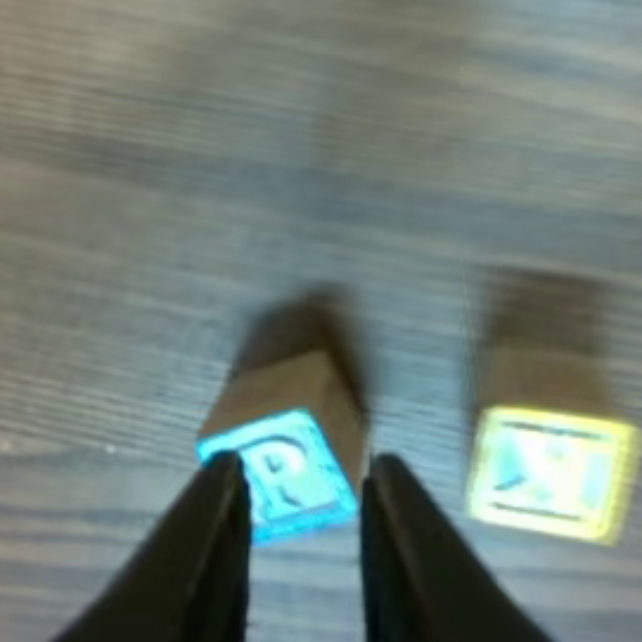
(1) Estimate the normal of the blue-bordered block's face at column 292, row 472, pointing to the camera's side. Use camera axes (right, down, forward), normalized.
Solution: [-0.10, 0.34, -0.94]
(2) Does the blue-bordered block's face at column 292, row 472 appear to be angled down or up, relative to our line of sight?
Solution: Down.
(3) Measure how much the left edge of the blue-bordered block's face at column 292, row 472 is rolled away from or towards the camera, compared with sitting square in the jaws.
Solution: 7° away from the camera.
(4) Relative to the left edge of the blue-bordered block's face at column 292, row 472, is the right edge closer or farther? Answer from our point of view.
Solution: Closer.
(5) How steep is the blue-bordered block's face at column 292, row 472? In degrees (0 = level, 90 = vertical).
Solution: 5°.
